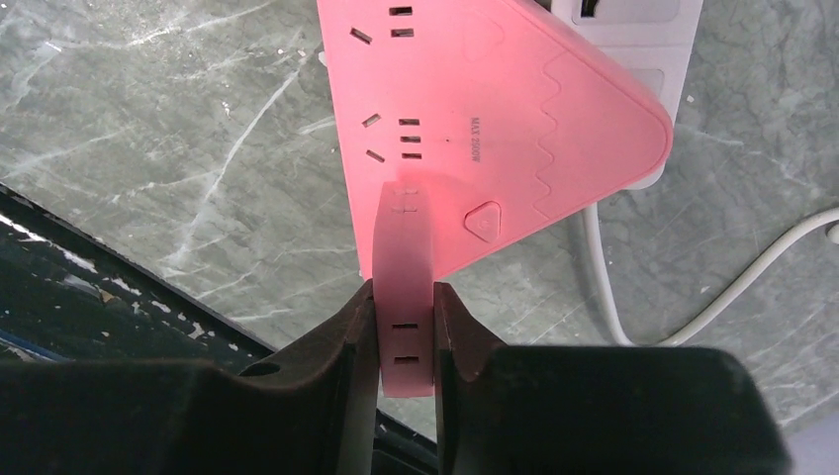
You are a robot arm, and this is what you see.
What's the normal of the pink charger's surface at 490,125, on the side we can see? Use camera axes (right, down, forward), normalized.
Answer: (-0.15, 0.50, -0.86)
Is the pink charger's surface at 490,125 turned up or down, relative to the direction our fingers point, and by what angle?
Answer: 20° up
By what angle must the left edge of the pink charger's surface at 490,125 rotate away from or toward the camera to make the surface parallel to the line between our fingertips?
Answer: turn it 7° toward the camera
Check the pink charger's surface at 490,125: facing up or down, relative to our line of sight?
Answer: down
